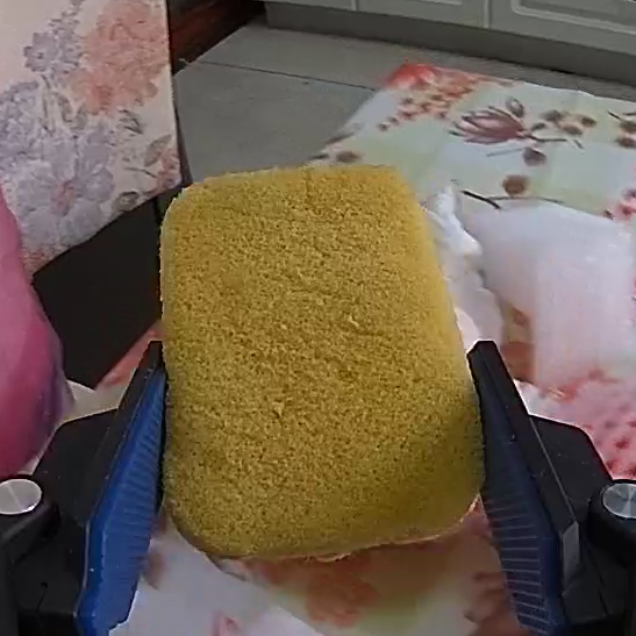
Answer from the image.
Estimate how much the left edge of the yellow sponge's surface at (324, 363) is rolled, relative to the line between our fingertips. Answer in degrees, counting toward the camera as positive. 0
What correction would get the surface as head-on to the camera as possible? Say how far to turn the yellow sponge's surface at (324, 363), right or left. turn it left by 1°
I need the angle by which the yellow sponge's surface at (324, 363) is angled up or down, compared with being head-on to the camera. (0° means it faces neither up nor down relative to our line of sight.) up by 20°
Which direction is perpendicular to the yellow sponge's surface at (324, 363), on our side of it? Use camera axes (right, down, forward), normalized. (0.01, -0.40, -0.91)
